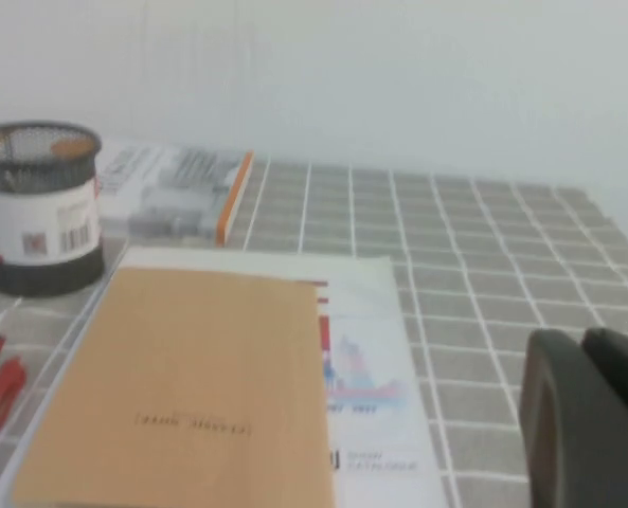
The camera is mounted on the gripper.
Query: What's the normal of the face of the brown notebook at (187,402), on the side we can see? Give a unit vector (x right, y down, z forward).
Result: (0.16, -0.87, -0.46)
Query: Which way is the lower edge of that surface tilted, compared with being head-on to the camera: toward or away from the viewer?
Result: toward
